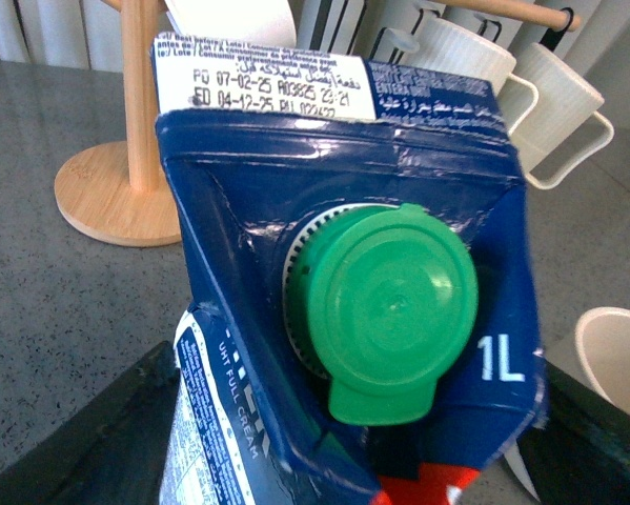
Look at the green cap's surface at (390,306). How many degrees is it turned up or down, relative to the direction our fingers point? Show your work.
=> Normal (right, down, forward): x=0.30, y=0.05, z=-0.95
Fingers: x=-0.05, y=-0.49, z=0.87
Result: Up by 27 deg.
